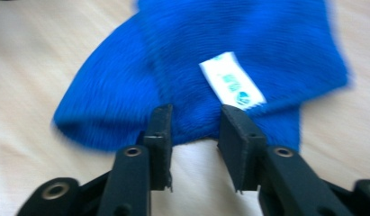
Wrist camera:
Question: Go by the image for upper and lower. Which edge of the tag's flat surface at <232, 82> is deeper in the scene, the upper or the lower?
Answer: Upper.

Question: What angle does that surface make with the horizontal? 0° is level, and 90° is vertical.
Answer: 10 degrees.

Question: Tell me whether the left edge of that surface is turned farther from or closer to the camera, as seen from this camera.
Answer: Closer.

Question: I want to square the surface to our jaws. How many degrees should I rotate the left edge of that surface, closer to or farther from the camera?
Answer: Turn it 3 degrees farther from the camera.

